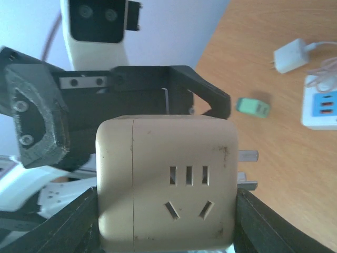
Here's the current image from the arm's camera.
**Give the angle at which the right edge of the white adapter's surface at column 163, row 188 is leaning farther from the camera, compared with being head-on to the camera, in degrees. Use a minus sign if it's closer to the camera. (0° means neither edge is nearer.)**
1

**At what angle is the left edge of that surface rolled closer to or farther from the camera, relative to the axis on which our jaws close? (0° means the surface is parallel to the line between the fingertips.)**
3° closer

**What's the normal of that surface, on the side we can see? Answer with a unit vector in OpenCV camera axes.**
x=0.05, y=-0.02, z=-1.00

